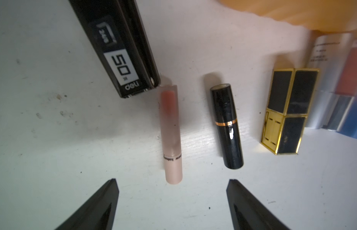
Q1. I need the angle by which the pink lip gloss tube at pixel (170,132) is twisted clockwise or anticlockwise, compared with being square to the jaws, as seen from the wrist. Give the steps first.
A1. Ends: upper (167,85); lower (174,184)
Axis, lower to upper (right, down, forward): x=-0.05, y=-0.94, z=-0.34
Fingers: x=-0.01, y=-0.46, z=0.89
Result: 3 degrees anticlockwise

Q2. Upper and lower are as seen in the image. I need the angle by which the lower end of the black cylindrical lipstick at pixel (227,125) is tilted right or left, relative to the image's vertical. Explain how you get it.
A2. Ends: lower (235,169); upper (220,84)
Result: 10 degrees right

